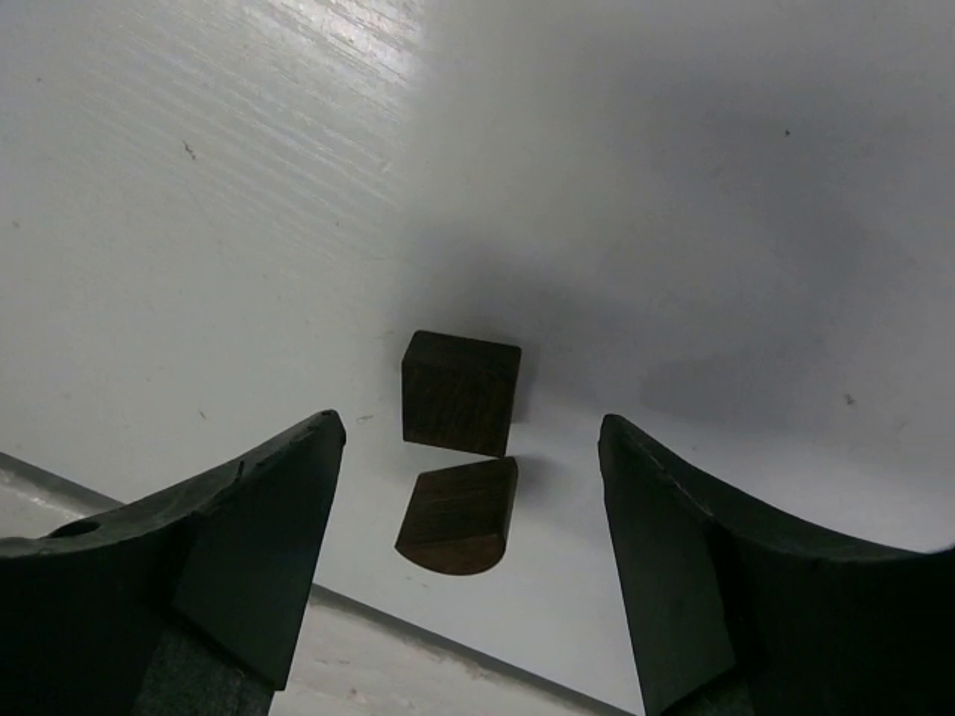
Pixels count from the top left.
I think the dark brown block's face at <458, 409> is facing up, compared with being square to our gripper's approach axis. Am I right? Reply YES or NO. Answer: YES
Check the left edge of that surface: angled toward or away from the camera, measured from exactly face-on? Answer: away
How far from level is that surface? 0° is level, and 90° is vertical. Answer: 3°
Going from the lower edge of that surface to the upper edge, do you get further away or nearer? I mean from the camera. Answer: nearer
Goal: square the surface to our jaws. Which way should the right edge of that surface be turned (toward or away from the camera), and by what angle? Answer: turn it away from the camera by 9°
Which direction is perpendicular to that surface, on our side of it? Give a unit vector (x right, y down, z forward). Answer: x=-0.18, y=0.56, z=-0.81
